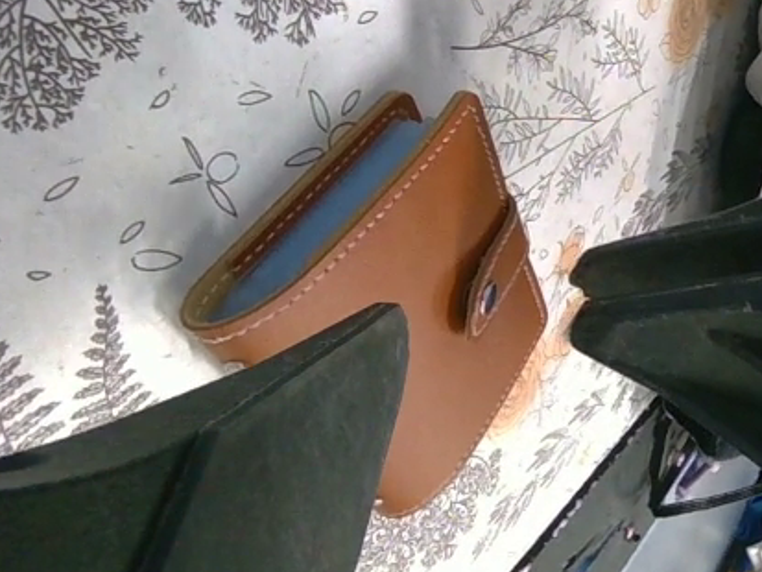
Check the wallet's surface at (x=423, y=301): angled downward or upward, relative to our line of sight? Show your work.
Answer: Normal (right, down, forward): (0.72, 0.35, -0.60)
Result: Down.
